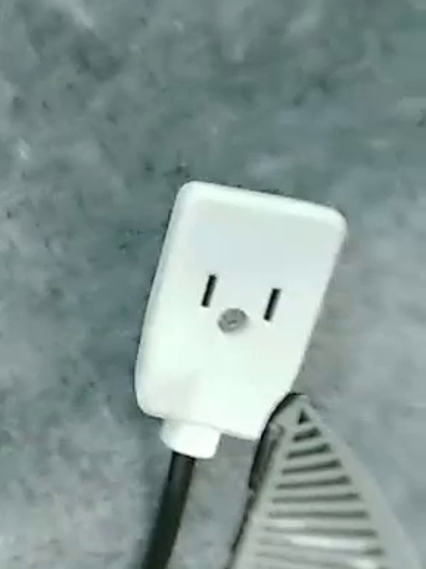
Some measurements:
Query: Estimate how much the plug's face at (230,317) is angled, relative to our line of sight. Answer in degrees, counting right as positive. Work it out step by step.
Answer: Normal (right, down, forward): x=0.07, y=0.16, z=-0.98
Result: 5
